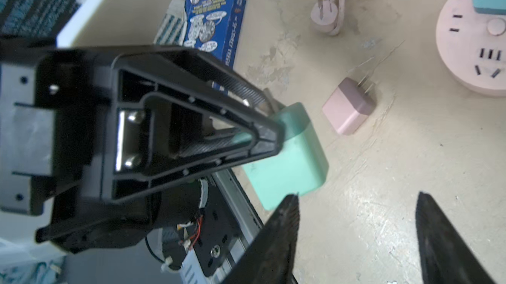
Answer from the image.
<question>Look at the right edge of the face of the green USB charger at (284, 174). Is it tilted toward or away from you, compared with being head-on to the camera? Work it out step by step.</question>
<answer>Normal (right, down, forward): x=-0.41, y=0.37, z=-0.83
Result: Toward</answer>
